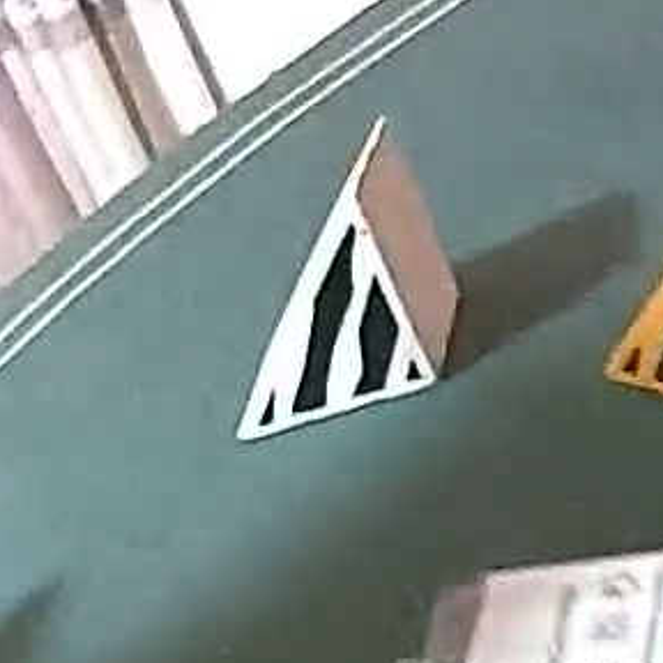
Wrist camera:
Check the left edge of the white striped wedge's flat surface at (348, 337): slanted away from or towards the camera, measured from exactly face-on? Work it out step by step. Normal (right, down, forward): [-0.21, 0.56, -0.80]
Result: away from the camera
